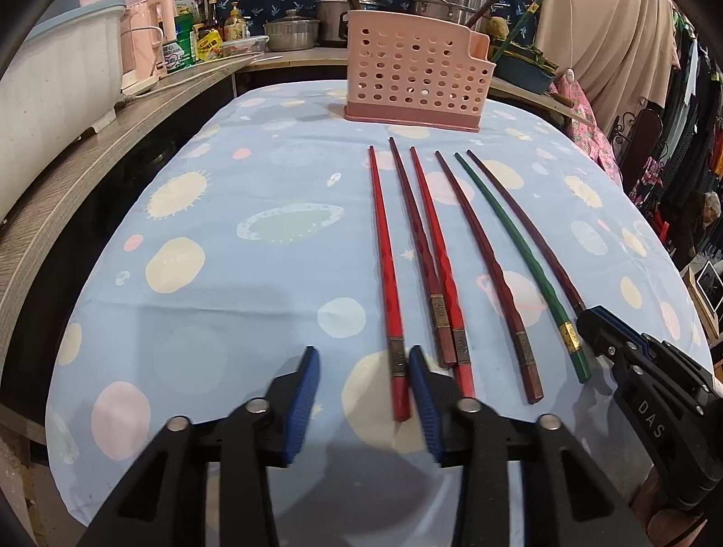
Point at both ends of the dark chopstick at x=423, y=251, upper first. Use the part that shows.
x=390, y=137 and x=449, y=367

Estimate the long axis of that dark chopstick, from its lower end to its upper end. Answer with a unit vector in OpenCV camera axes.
[-0.04, -0.78, 0.62]

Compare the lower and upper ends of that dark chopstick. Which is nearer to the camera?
the lower end

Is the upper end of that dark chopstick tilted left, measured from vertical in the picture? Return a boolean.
true

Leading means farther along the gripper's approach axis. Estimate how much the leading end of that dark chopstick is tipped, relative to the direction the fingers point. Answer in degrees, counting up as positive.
37

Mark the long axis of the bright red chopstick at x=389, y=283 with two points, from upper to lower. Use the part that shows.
x=370, y=146 and x=403, y=421

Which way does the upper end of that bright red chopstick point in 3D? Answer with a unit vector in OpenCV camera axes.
[-0.04, -0.79, 0.61]

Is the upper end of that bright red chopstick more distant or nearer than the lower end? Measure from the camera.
more distant

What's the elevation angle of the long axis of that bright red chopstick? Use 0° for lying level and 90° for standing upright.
0 degrees

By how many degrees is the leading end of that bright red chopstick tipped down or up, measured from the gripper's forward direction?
38 degrees up

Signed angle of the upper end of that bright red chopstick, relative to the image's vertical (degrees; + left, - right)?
7

